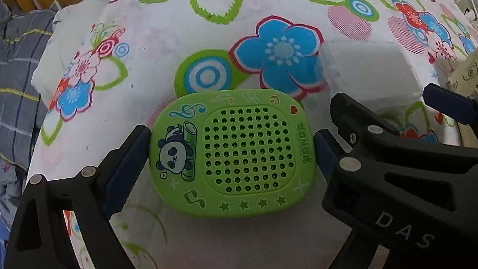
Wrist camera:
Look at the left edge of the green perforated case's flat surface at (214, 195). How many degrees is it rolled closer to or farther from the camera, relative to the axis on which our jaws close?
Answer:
0 deg.
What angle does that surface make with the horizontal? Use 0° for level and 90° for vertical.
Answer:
3 deg.
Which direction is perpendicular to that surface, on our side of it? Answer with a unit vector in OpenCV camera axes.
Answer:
(0.04, -0.28, -0.96)
